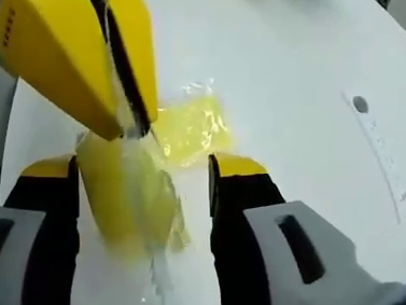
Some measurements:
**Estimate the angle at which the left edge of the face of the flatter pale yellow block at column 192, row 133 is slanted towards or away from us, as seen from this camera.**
5 degrees towards us

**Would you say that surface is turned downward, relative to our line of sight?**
no

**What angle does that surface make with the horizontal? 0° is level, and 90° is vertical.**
1 degree

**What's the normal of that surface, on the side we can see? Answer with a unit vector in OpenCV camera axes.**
[0.12, -0.37, -0.92]

